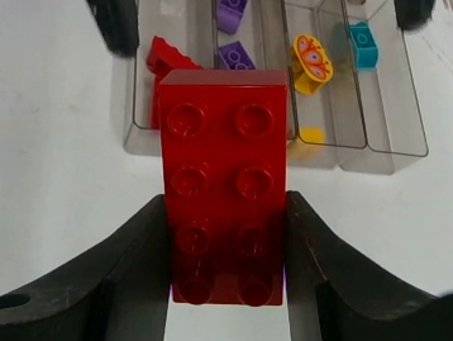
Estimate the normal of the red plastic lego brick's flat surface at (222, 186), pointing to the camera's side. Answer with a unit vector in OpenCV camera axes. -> x=-0.09, y=0.34, z=-0.93
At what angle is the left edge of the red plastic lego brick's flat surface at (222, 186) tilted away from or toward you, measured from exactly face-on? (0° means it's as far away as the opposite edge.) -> 6 degrees away from me.
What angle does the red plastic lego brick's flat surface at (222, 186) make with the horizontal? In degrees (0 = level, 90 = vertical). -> 48 degrees.
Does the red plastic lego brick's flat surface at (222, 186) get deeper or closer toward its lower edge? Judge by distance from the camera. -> Deeper.
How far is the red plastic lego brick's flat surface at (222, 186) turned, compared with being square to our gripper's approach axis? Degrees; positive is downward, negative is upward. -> -33
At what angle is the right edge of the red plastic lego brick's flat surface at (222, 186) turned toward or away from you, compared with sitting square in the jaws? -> 3 degrees toward me.
